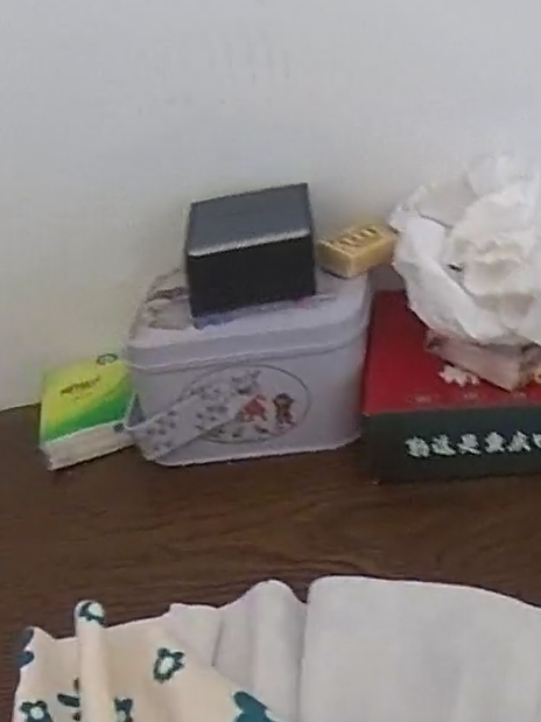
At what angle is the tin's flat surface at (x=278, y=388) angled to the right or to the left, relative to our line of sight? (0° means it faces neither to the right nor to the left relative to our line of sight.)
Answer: To the left by 5°
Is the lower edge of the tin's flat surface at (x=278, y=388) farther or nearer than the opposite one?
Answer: Farther
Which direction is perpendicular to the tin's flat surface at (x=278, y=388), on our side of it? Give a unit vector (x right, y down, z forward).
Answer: x=-0.09, y=0.49, z=-0.87
